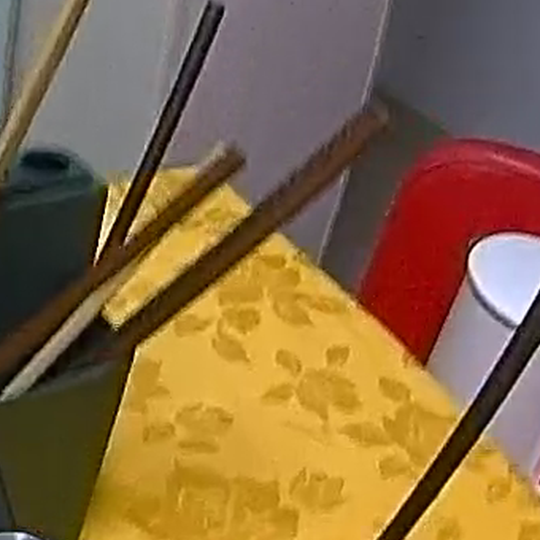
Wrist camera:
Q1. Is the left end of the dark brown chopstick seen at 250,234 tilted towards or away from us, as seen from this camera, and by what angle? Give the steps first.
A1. Ends: left 110,351; right 384,112
Axis, right to left (right, down, forward): [-0.76, 0.62, 0.19]
Result: Away from us by 11 deg.

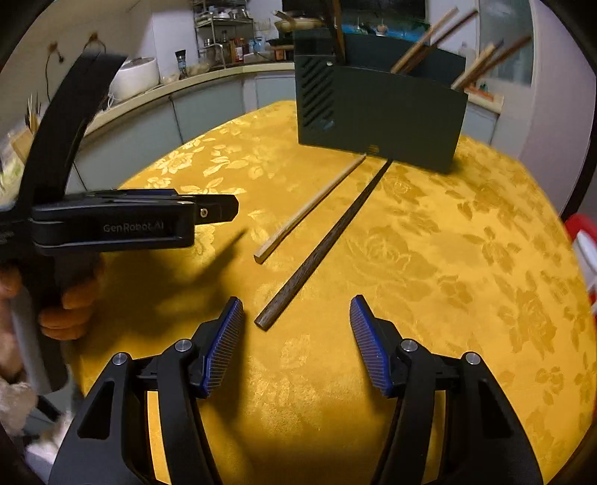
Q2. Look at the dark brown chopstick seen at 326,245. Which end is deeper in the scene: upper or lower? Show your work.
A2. Ends: lower 259,327; upper 390,160
Axis, upper to lower (right, down, forward): [-0.55, 0.60, -0.58]
Result: The upper end.

